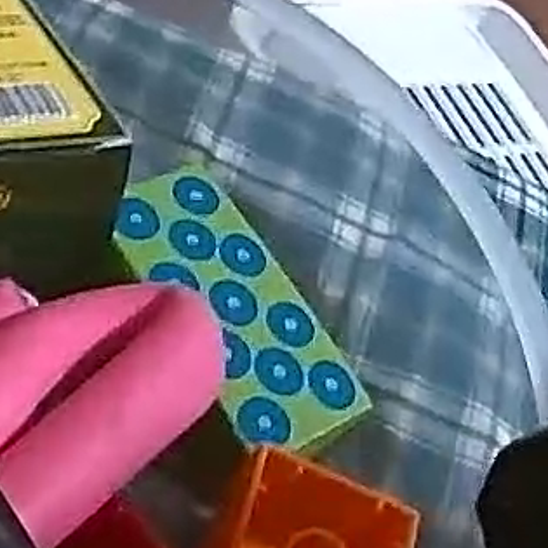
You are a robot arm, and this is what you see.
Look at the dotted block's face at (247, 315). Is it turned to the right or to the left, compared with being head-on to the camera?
to the right

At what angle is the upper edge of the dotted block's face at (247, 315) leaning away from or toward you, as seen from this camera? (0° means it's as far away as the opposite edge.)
away from me by 38 degrees

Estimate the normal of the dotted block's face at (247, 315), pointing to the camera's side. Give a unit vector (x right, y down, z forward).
x=0.39, y=-0.60, z=-0.70

